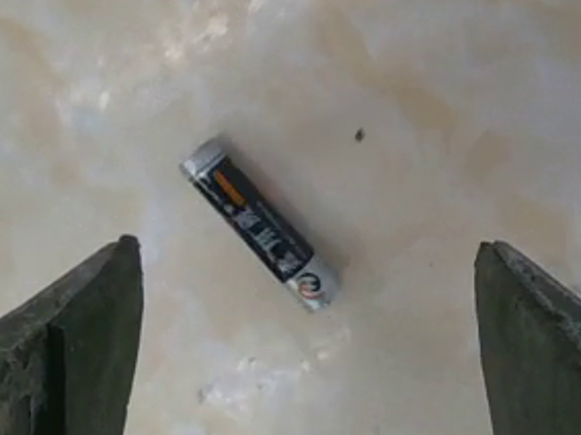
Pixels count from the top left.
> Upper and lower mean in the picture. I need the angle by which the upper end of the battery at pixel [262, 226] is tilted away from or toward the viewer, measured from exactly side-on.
toward by 7°
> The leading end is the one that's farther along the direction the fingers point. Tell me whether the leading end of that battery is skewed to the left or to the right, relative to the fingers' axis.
left
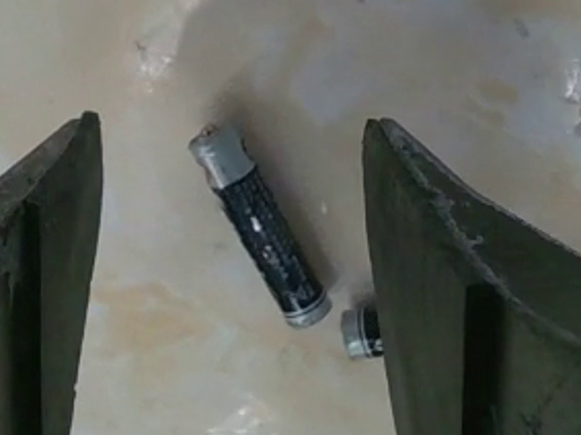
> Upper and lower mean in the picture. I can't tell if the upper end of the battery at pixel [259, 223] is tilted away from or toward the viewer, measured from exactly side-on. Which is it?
toward
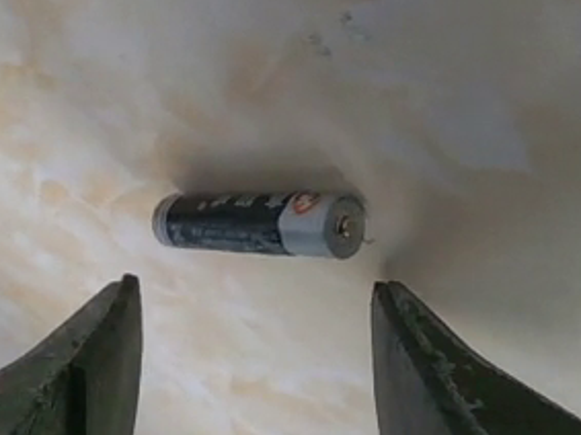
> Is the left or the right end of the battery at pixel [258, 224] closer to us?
right
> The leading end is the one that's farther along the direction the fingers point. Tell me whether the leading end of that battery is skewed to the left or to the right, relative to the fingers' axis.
left
